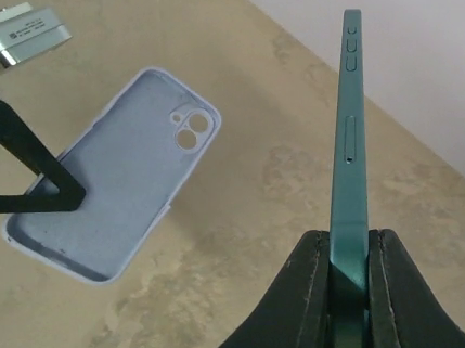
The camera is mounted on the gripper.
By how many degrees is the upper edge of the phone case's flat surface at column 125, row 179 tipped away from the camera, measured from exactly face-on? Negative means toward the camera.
13
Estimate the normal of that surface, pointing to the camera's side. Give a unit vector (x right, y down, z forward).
(0.20, -0.23, -0.95)
